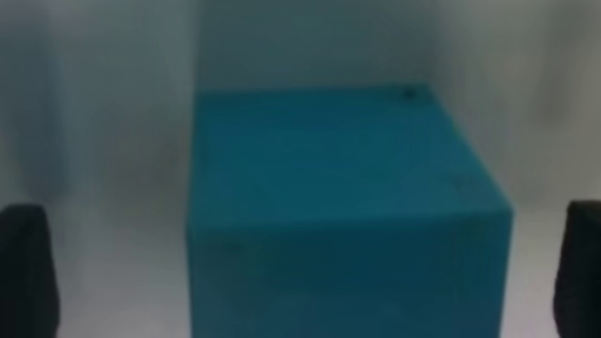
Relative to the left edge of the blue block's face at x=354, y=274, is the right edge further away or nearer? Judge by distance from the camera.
further away

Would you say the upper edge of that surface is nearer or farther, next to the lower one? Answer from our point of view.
nearer

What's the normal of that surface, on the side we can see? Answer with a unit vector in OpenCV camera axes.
[0.15, 0.40, -0.91]

